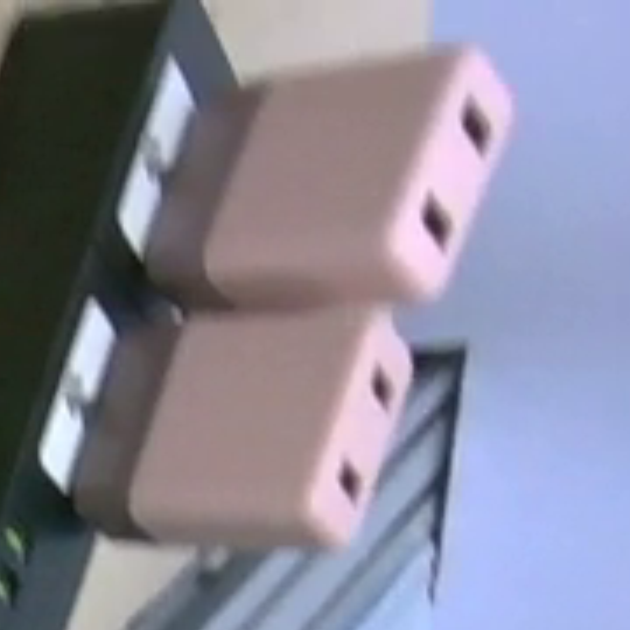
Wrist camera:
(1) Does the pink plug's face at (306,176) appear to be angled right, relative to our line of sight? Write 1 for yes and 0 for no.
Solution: 0
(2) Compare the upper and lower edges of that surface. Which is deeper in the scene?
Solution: the upper edge
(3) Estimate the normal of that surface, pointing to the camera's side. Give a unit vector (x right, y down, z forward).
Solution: [-0.34, -0.47, -0.82]
